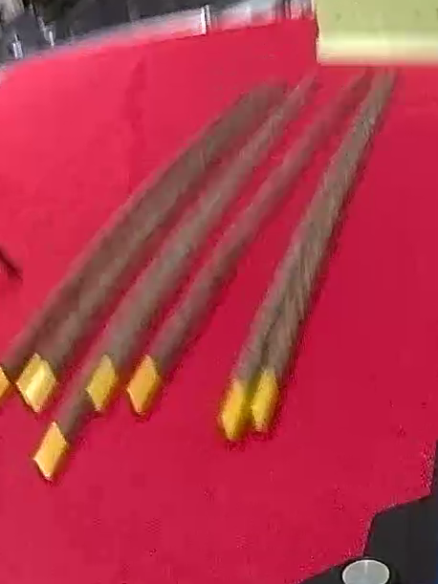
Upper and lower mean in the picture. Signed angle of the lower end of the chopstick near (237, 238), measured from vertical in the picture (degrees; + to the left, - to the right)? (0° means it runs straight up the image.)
35
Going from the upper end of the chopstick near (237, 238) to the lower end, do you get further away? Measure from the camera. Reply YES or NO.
NO
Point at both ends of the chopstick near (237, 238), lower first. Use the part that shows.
(130, 409) and (360, 78)
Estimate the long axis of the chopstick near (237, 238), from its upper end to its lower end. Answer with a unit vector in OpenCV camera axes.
x=-0.44, y=0.68, z=-0.59
